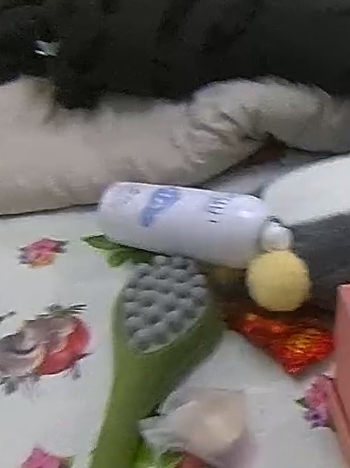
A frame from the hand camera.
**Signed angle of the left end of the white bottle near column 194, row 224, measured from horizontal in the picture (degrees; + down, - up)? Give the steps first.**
Ends: left column 98, row 206; right column 291, row 243
Result: -11

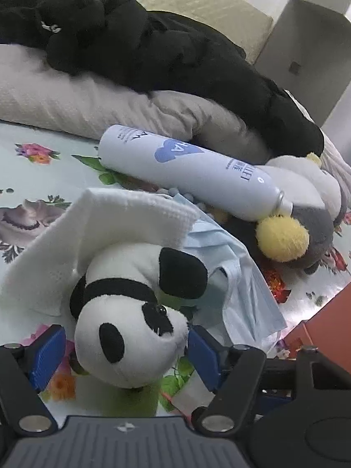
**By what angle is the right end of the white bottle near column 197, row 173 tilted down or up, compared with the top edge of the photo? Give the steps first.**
Ends: right column 291, row 212; left column 99, row 142
Result: Down by 20°

